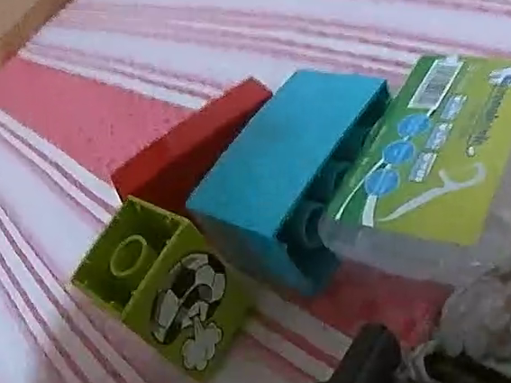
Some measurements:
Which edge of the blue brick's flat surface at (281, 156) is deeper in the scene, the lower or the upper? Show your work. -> Normal (right, down, forward): x=-0.44, y=-0.65, z=-0.62
Result: upper
